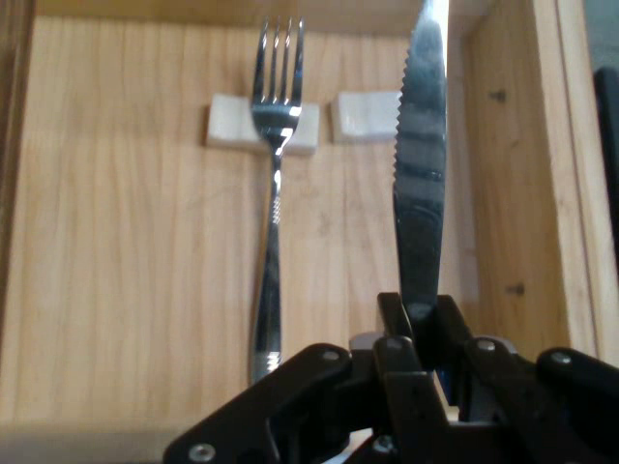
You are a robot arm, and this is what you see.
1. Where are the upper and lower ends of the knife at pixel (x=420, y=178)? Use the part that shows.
(x=428, y=0) and (x=414, y=344)
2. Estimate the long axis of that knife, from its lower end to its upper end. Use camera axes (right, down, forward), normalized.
x=0.01, y=-0.99, z=-0.17
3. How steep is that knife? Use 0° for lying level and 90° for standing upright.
24°
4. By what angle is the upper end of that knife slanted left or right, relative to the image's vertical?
2° right
